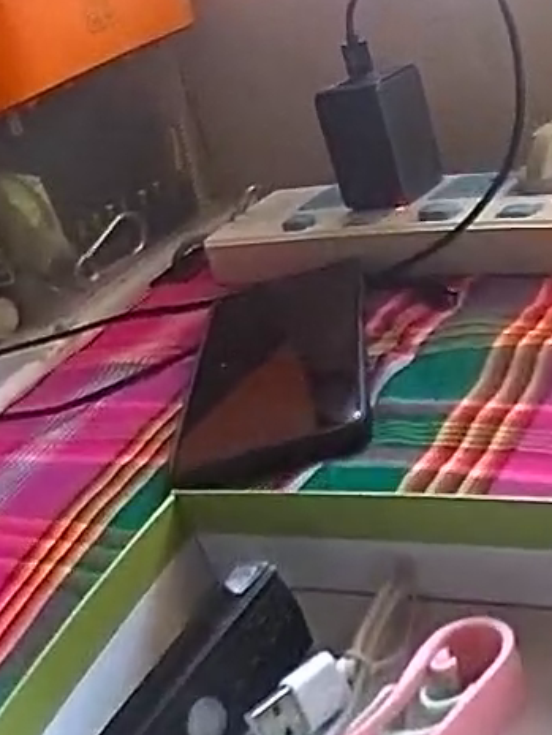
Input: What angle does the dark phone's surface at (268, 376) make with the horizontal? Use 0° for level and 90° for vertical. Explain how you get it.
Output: Normal (right, down, forward): [-0.33, -0.84, -0.42]
Up: [-0.32, -0.85, -0.41]
Result: 1°
